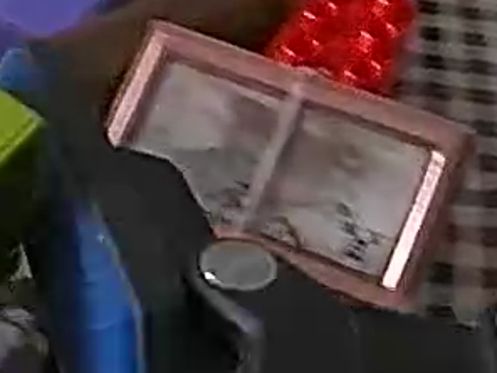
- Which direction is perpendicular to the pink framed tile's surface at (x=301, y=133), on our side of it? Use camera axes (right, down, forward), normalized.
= [-0.02, -0.16, -0.99]
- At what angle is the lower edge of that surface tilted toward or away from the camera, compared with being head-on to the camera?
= toward by 12°
